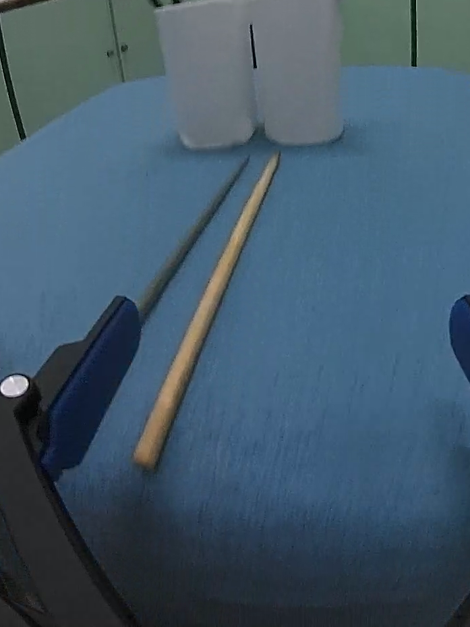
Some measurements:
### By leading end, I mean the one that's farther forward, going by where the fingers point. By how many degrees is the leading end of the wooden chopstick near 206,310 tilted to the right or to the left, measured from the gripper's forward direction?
Right by 8°

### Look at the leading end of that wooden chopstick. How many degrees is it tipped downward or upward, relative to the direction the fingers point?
Up by 15°

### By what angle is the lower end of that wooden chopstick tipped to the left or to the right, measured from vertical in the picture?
Left by 23°

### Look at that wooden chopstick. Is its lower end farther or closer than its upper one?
Closer

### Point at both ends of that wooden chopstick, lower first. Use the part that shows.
141,467 and 276,152

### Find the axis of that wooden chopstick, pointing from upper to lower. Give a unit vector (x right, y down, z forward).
(-0.26, 0.71, -0.66)

